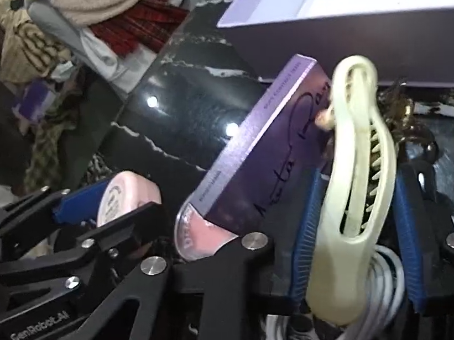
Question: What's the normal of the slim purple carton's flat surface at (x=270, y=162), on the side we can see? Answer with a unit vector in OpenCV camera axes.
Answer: [0.48, 0.41, -0.78]

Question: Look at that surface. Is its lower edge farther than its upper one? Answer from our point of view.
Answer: yes

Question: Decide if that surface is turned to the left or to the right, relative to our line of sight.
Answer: right

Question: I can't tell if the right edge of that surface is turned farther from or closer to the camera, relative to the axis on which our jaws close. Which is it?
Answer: farther

